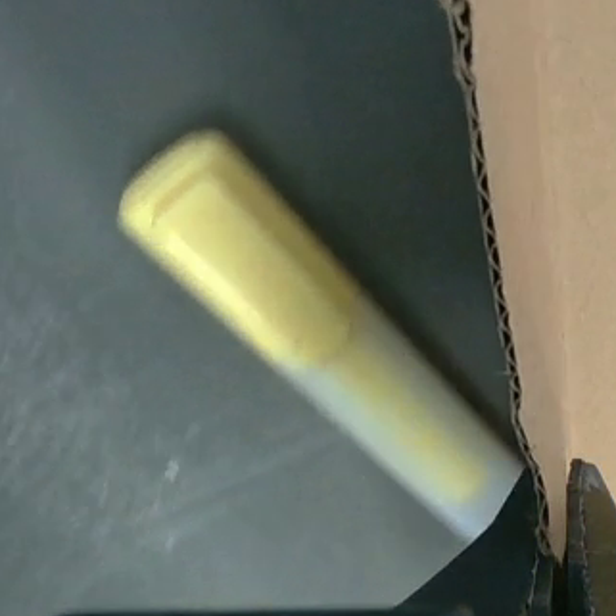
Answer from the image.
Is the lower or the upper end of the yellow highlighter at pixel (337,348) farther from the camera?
the lower end
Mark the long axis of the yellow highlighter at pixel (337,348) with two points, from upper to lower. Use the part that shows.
(159,156) and (494,517)
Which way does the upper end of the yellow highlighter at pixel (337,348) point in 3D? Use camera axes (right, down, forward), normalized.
(-0.61, -0.69, -0.40)
